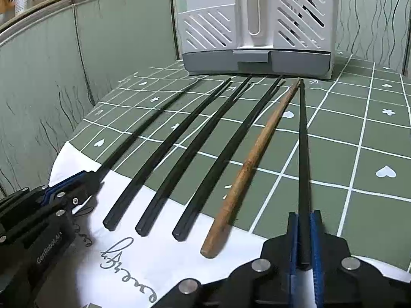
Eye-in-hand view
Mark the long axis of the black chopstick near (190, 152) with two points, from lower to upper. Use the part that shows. (139, 234) and (252, 75)
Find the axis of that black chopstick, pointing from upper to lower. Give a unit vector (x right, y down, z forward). [-0.42, 0.62, -0.66]
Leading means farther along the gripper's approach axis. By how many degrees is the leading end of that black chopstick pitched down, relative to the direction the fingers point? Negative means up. -26
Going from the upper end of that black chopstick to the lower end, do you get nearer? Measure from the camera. yes
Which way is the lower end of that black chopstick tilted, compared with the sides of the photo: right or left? left
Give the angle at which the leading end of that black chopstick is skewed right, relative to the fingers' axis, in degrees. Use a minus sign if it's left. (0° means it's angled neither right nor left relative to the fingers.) 8
